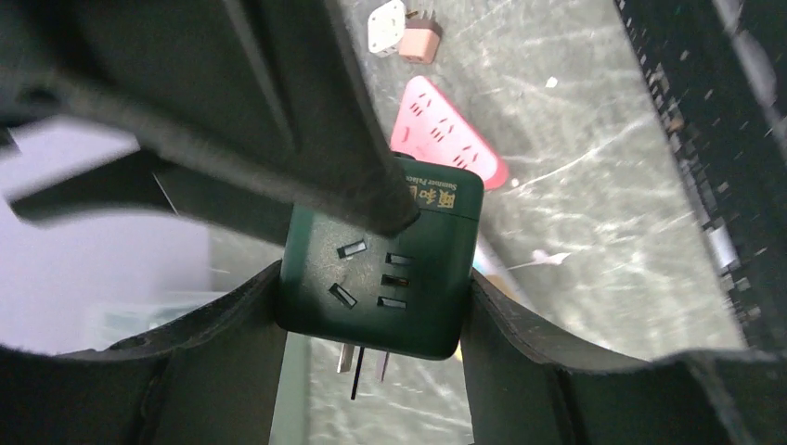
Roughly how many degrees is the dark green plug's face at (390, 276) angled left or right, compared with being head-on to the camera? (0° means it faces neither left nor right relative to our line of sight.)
left by 3 degrees
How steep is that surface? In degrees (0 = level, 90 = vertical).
33 degrees
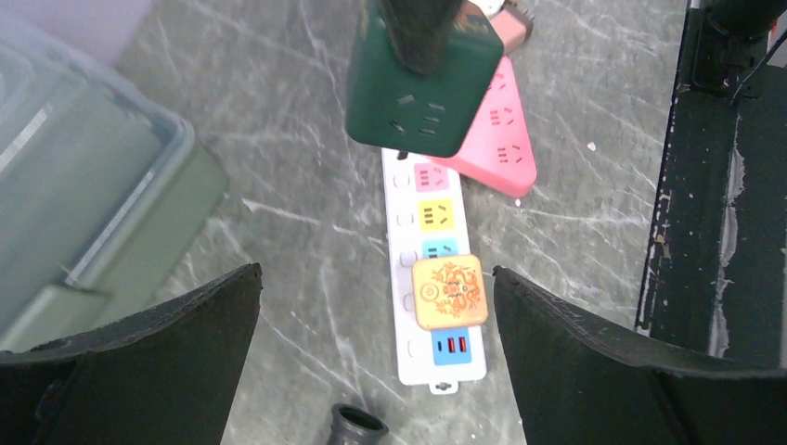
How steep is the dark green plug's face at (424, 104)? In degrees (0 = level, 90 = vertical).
68 degrees
